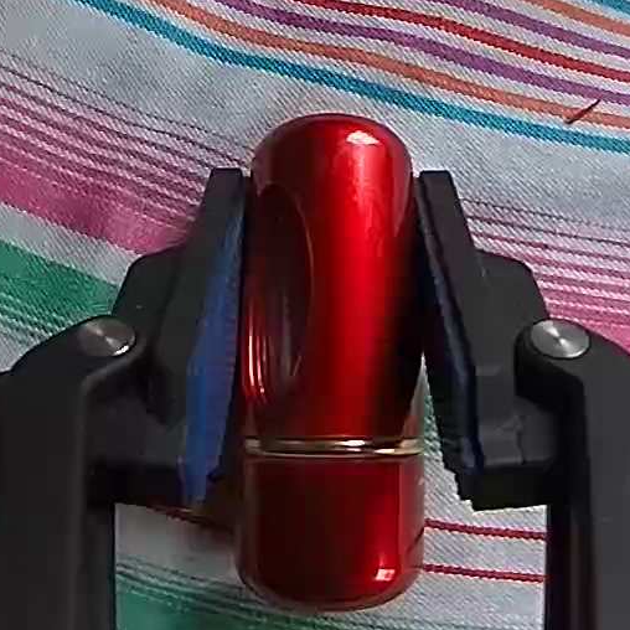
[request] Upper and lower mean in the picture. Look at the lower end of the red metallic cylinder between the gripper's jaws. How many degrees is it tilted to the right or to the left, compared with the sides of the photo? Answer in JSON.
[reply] {"direction": "none", "degrees": 0}
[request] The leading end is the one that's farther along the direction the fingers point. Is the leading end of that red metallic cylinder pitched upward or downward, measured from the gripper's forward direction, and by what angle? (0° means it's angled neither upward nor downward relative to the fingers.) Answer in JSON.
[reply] {"direction": "up", "degrees": 45}
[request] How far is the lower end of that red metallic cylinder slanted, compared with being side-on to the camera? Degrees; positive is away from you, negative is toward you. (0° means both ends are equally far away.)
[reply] -2
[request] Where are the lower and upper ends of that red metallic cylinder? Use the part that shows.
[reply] (328, 609) and (330, 114)
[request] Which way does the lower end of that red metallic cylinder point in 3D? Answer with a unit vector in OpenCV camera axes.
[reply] (-0.01, 0.99, -0.10)
